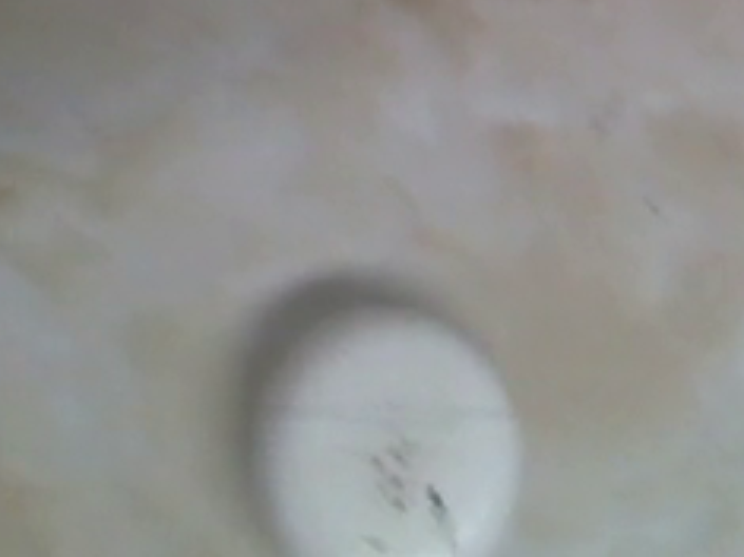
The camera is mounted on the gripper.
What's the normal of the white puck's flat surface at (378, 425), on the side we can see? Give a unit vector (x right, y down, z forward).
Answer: [0.18, -0.04, -0.98]
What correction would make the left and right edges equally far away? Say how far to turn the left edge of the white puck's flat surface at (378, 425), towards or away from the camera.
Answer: Turn it 11° away from the camera
